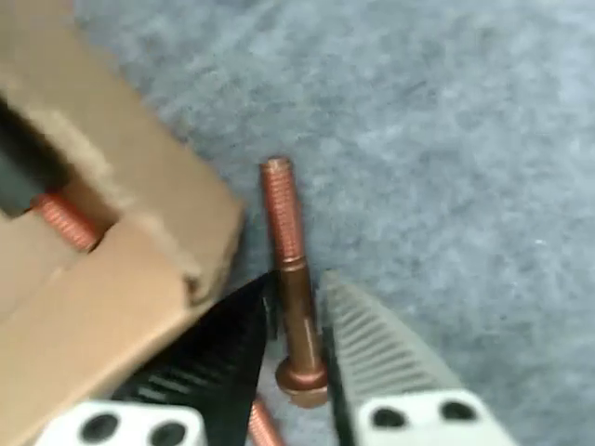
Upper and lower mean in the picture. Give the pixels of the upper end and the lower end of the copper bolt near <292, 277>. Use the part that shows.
<277, 157> and <309, 407>
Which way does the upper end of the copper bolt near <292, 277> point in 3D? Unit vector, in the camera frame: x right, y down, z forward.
[-0.12, -0.97, -0.22]
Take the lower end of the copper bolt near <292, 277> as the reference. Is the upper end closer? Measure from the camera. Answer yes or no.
Yes.
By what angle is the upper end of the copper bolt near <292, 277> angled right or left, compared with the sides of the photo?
7° left.
